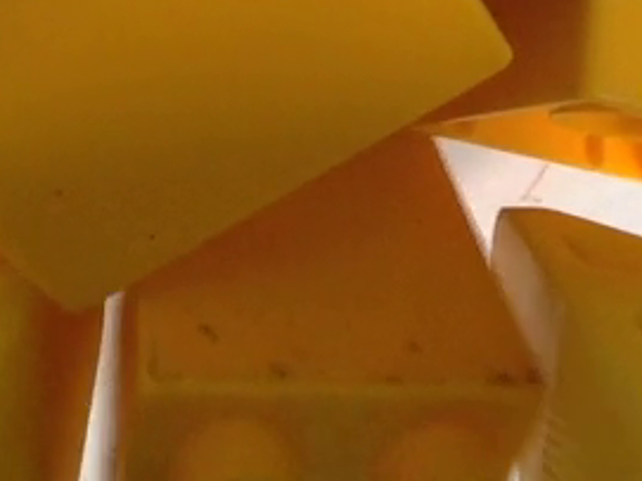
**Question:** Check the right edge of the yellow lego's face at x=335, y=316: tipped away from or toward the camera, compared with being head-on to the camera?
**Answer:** Away from the camera.

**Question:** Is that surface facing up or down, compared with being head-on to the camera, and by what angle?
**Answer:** 33 degrees up.

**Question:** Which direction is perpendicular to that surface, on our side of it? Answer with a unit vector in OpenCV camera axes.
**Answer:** x=0.20, y=-0.59, z=-0.78

